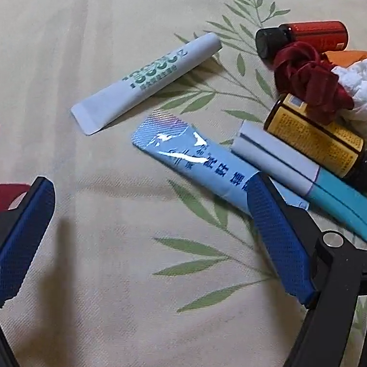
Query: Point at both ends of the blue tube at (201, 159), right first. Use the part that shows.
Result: (260, 198) and (142, 120)
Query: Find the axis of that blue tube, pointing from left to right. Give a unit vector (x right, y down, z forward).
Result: x=0.75, y=0.55, z=-0.37
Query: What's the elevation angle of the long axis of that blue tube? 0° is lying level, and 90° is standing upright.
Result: 9°
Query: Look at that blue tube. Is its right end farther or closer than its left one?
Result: closer
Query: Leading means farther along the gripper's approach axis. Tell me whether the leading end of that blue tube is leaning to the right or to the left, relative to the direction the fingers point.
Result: left
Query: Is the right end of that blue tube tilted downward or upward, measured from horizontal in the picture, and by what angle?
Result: down by 33°
